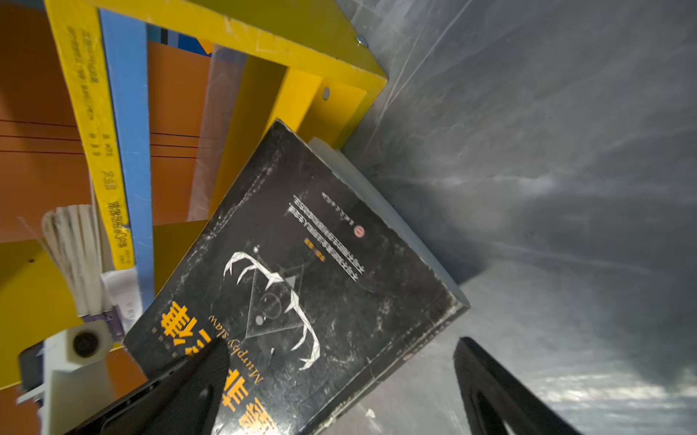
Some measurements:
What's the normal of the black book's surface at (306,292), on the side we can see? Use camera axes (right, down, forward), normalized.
[-0.33, 0.05, -0.94]

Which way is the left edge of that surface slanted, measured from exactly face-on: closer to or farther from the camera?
farther

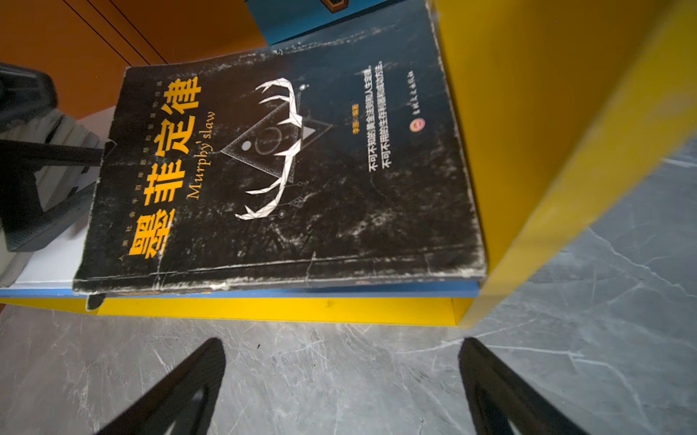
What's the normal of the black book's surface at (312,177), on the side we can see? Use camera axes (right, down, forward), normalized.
[-0.30, -0.34, -0.89]

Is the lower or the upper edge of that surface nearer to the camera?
lower

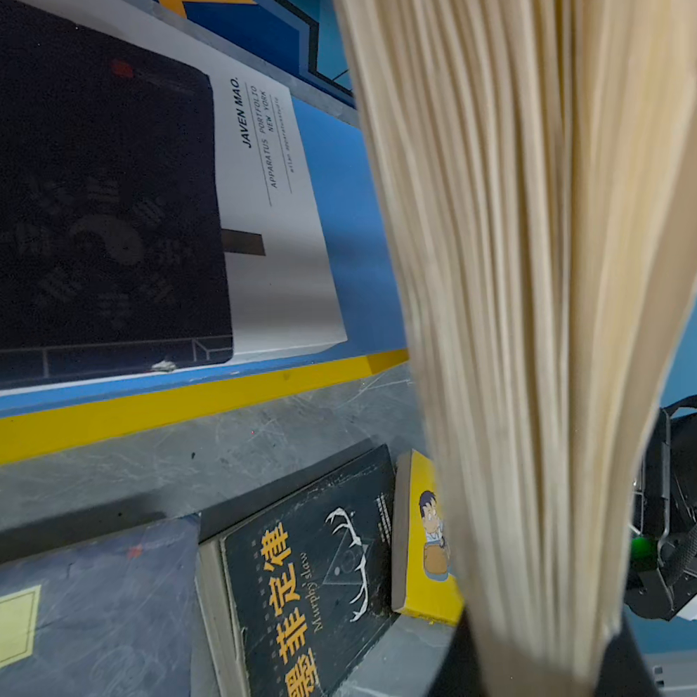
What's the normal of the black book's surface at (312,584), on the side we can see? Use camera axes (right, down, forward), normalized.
[0.77, -0.25, -0.59]

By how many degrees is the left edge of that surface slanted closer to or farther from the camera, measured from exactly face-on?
48° closer

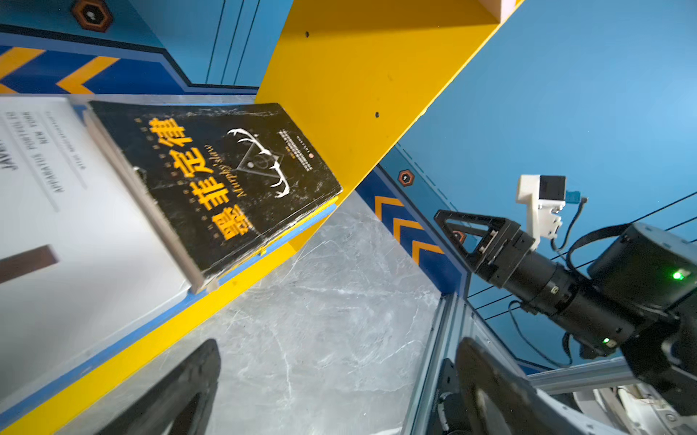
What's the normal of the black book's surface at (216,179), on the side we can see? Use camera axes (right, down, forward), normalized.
[0.68, -0.46, -0.58]

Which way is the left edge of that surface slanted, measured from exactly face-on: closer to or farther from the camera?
closer

